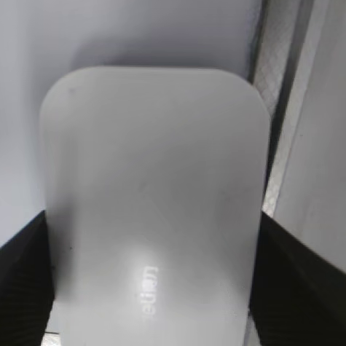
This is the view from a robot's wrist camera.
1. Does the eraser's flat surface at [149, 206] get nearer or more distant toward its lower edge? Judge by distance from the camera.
More distant.
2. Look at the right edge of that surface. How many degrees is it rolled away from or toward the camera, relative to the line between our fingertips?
Toward the camera by 2 degrees.
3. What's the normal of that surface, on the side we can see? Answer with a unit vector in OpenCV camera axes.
(0.05, 0.27, -0.96)
